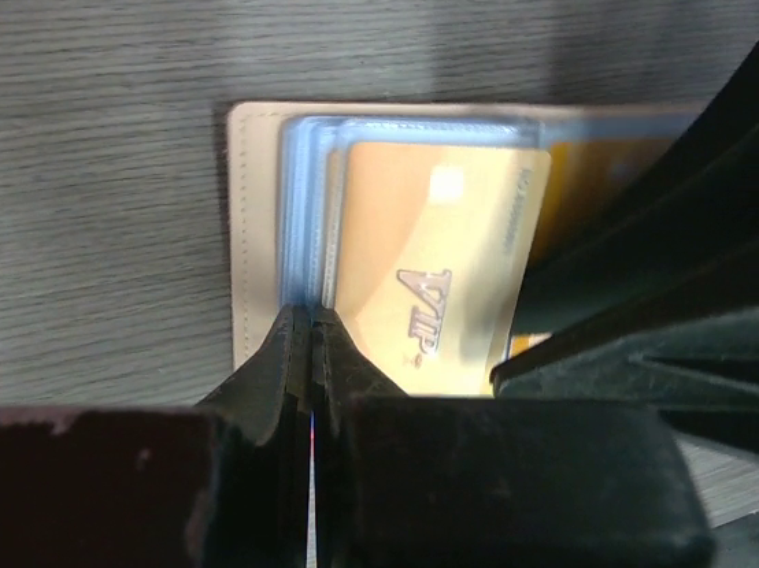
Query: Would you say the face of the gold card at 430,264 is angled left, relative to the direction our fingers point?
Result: nope
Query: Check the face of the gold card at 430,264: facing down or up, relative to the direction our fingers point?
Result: up
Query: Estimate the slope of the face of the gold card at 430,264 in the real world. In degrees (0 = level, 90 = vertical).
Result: 10°
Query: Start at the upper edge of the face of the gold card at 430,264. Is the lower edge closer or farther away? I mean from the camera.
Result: farther away
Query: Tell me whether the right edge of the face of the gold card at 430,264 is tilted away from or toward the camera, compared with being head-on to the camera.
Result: away
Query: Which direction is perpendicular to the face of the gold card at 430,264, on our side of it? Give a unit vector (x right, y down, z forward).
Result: (0.23, 0.39, -0.89)
